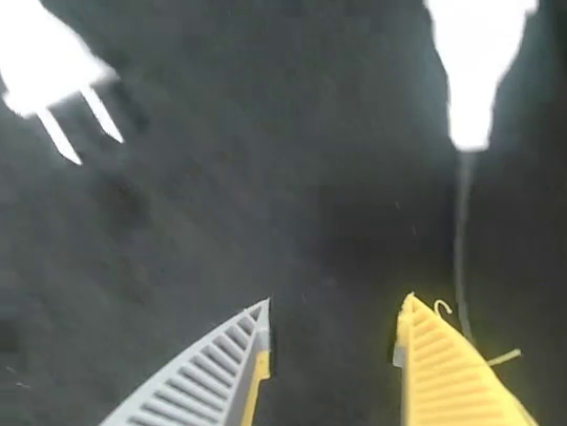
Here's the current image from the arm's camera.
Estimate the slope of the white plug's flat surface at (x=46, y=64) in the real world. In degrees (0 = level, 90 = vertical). 1°
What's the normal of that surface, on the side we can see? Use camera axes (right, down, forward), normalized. (-0.05, 0.32, -0.95)
